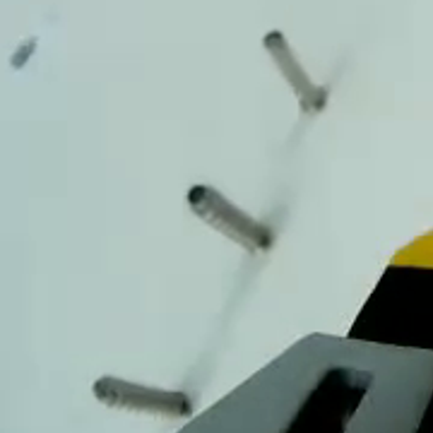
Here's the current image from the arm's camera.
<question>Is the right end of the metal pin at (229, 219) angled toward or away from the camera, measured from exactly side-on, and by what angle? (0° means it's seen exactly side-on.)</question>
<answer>50° away from the camera</answer>
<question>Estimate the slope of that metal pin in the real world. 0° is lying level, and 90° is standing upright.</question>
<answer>87°</answer>
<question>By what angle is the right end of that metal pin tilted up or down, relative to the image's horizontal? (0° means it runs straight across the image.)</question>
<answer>35° down</answer>
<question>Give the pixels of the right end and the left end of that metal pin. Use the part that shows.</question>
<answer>(269, 246) and (190, 190)</answer>
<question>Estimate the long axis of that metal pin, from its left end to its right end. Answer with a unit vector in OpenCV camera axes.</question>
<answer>(0.56, 0.36, 0.75)</answer>
